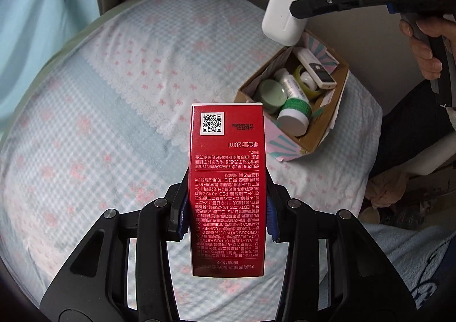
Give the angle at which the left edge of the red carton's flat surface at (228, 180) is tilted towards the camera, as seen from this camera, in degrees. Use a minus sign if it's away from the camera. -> 2
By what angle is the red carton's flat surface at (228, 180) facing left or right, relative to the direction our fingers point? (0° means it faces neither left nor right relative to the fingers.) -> 1 degree right.
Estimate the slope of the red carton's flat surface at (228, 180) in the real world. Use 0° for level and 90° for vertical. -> 10 degrees.
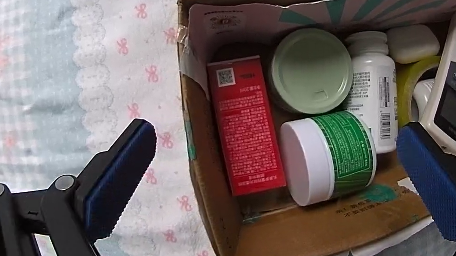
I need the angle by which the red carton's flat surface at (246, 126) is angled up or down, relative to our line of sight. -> 2 degrees down.
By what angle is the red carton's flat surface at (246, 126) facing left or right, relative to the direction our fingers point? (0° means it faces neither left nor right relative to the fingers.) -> 10 degrees right.
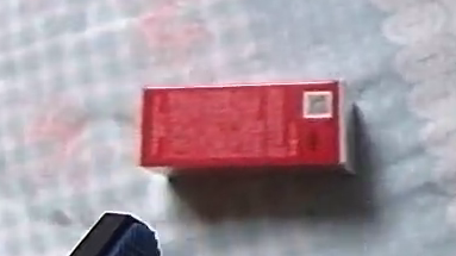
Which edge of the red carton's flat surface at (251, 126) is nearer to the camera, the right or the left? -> Right.
